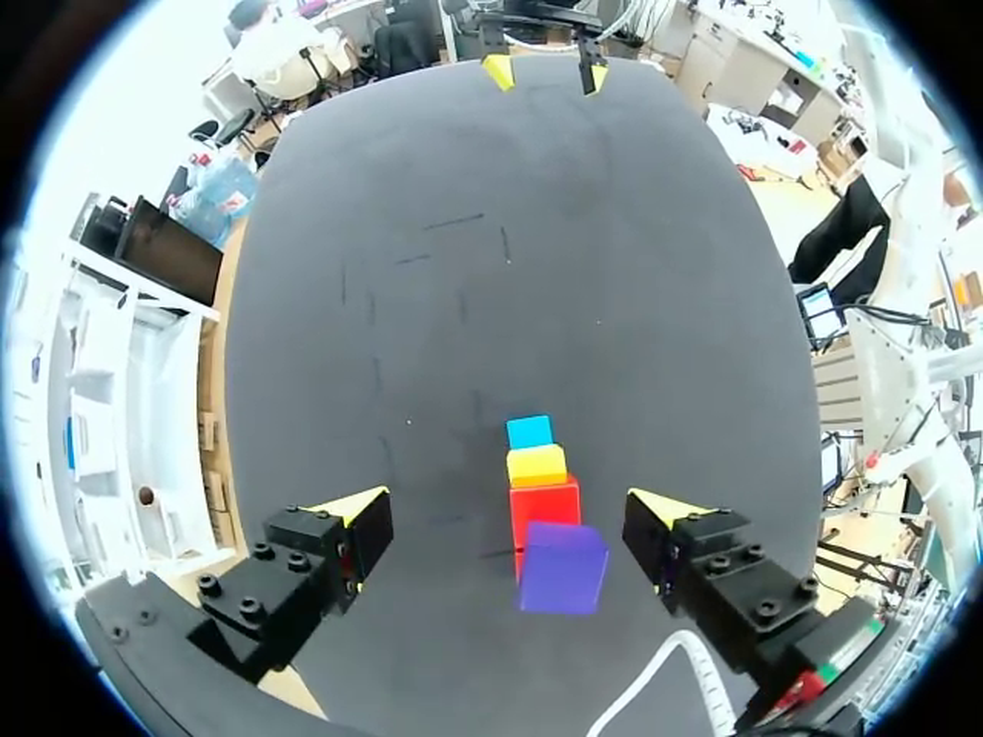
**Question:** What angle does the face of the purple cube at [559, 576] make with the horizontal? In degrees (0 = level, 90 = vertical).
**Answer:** 10°.

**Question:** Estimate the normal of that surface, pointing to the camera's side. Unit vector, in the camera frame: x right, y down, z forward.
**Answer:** x=-0.14, y=0.00, z=-0.99

